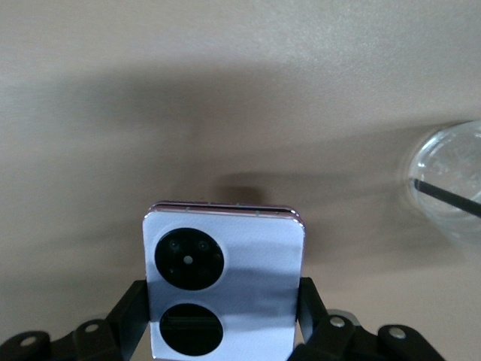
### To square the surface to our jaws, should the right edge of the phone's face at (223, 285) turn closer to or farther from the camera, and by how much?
Turn it 2 degrees farther from the camera

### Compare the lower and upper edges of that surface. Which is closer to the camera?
Upper

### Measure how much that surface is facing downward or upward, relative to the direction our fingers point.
6 degrees down

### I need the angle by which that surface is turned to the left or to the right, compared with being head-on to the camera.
6 degrees left

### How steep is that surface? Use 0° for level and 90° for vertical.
7 degrees

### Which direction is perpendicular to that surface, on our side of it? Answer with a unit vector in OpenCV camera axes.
[-0.03, 0.22, -0.97]

